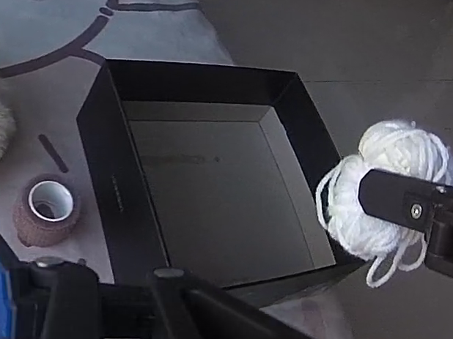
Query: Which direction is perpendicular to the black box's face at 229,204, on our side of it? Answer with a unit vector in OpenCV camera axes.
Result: (0.52, -0.52, -0.68)
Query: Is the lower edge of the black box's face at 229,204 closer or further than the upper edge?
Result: closer
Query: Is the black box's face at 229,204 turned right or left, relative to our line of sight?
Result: right
